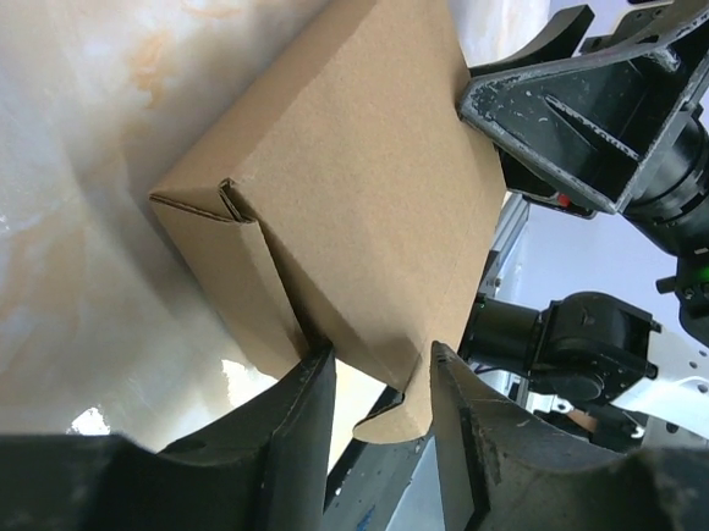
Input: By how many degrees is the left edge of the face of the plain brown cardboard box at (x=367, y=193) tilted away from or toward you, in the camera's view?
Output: 54 degrees toward
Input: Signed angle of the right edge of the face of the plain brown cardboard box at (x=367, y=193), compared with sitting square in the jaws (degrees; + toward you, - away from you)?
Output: -56
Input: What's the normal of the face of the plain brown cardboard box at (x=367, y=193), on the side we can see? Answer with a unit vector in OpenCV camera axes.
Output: (0.78, -0.03, -0.62)
